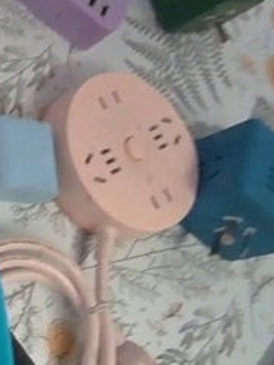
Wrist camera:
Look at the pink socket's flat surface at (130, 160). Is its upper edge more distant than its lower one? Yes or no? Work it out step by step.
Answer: Normal (right, down, forward): x=0.67, y=-0.26, z=-0.70
Result: Yes.
